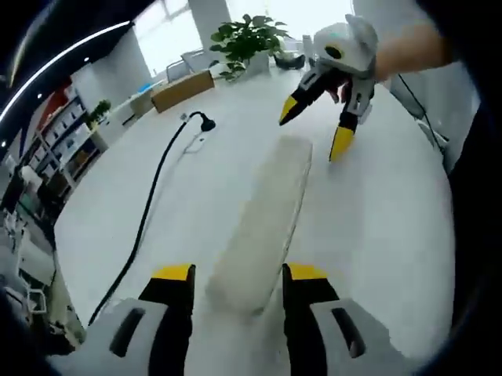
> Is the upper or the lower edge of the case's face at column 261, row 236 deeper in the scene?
upper
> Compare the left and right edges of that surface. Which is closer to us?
right
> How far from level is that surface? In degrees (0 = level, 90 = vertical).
2 deg
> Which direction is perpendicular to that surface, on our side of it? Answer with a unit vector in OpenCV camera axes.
(-0.20, -0.60, -0.77)
